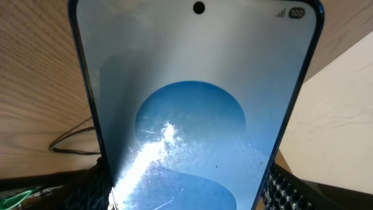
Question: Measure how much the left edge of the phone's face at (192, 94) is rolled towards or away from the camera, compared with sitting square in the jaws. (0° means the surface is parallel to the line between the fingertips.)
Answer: 0°

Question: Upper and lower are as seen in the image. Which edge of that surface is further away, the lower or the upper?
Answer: the lower edge

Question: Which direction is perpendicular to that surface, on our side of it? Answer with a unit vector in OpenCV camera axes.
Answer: [-0.01, 0.42, -0.91]

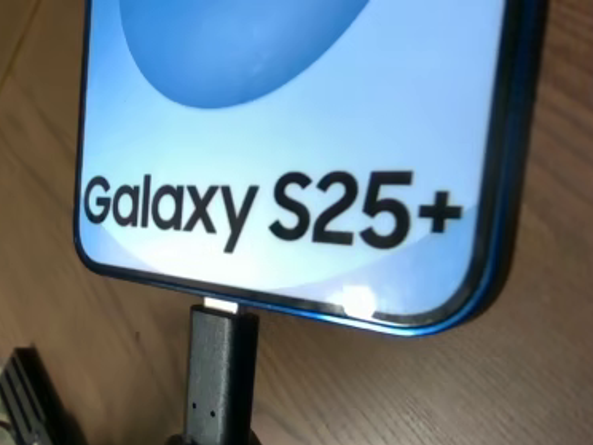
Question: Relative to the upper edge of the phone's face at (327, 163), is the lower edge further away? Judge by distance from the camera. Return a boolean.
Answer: false

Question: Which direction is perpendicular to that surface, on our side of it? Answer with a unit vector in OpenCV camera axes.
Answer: [-0.44, -0.08, -0.89]

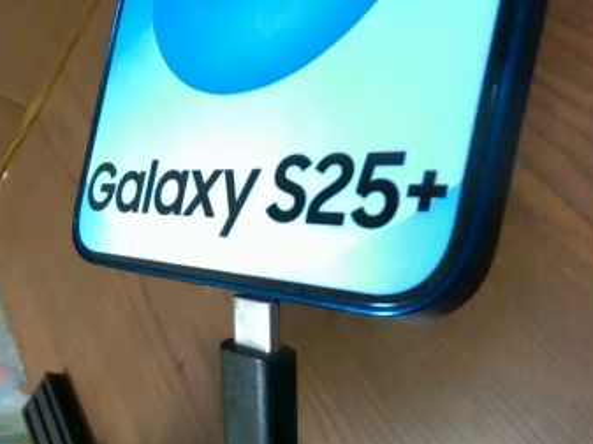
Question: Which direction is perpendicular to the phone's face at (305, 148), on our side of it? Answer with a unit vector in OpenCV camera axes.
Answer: [-0.54, -0.28, -0.79]

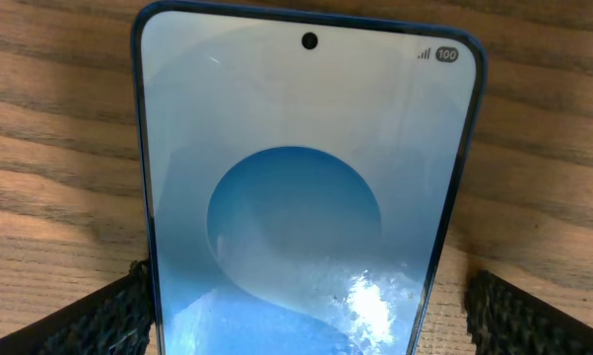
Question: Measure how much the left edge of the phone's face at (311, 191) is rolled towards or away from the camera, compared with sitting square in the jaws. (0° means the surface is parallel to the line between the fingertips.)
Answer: 0°

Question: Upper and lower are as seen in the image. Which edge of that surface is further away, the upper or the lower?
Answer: the lower edge

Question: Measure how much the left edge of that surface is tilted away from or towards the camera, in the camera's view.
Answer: away from the camera by 1°

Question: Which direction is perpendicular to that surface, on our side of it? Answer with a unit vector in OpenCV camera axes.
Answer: [-0.06, 0.32, -0.95]

